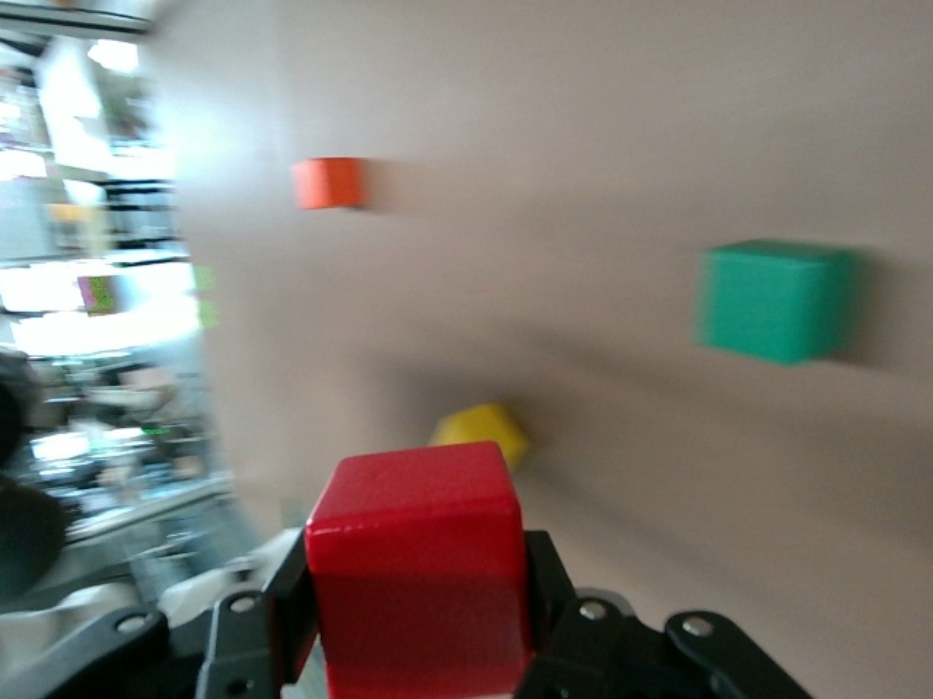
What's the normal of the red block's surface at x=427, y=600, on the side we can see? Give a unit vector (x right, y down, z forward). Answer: x=0.05, y=0.10, z=-0.99
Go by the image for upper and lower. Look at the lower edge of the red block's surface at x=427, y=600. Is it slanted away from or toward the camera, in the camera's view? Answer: Away
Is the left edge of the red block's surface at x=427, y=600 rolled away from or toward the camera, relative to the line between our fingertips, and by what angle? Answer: 3 degrees toward
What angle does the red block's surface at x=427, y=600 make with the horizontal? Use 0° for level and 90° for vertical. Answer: 56 degrees
